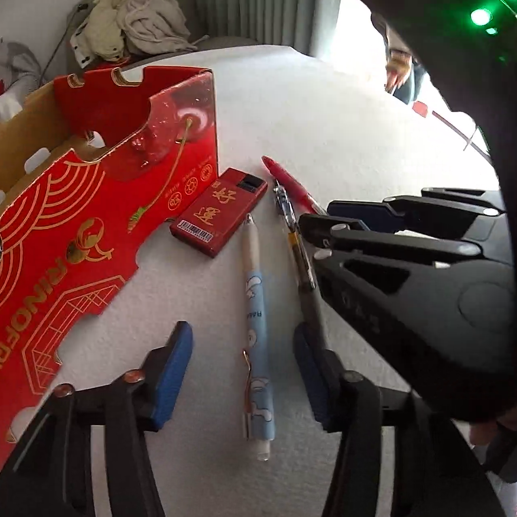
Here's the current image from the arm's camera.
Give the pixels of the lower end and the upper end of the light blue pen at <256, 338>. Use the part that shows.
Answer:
<260, 460> and <249, 214>
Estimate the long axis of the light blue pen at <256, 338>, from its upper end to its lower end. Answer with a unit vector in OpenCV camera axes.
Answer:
x=0.06, y=0.87, z=-0.49
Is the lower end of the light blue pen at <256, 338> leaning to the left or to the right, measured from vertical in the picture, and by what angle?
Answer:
Right by 3°.
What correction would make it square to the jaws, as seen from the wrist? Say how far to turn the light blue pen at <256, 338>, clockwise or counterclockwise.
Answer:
Turn it CW by 2°.
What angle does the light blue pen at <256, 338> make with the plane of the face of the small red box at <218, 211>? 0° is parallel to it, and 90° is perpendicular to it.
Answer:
1°.
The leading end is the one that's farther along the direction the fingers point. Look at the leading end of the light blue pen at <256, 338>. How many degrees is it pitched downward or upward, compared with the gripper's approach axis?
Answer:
Up by 47°.
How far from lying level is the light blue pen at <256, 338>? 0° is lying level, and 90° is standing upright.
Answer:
0°.
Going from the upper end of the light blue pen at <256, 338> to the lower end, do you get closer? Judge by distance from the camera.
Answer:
Yes.
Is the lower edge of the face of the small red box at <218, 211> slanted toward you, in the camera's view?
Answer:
Yes.
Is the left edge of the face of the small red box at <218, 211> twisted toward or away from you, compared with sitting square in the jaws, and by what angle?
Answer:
Toward by 1°.
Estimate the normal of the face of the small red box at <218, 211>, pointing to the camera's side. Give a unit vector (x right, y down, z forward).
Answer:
x=0.10, y=-0.48, z=-0.87
